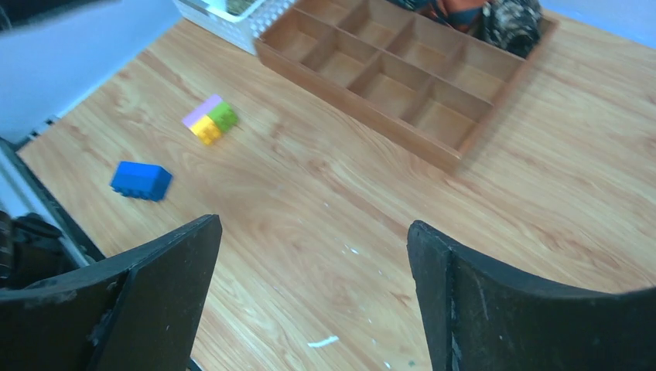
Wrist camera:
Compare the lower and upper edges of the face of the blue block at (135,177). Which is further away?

the upper edge

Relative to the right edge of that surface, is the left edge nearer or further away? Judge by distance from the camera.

further away

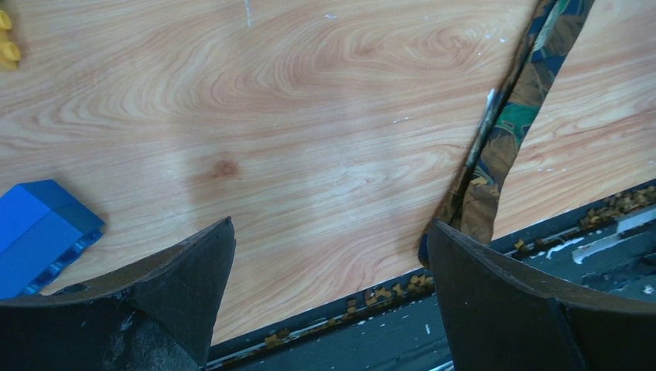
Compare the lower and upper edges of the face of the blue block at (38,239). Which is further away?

the lower edge

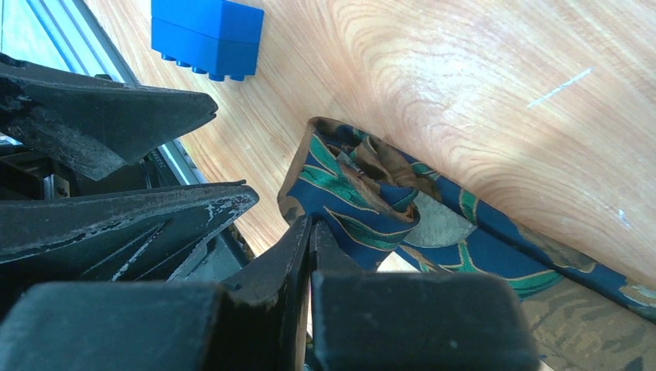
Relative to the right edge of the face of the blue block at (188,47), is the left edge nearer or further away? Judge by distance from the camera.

further away

